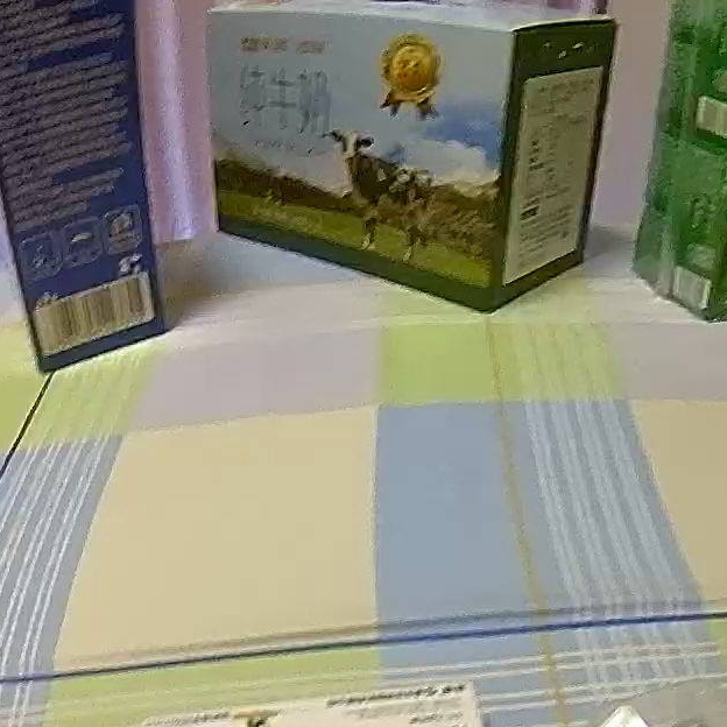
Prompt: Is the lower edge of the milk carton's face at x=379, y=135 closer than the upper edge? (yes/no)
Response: No.

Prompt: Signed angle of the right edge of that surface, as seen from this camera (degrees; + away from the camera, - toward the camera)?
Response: -42

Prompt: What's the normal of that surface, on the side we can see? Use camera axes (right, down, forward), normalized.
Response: [-0.65, 0.41, -0.64]

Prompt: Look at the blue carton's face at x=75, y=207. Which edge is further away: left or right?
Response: Right.

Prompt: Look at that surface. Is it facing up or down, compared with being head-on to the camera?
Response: Down.

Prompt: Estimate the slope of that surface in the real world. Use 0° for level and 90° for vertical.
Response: 89 deg.

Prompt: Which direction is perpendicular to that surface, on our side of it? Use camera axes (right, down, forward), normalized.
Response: [0.42, 0.46, -0.78]

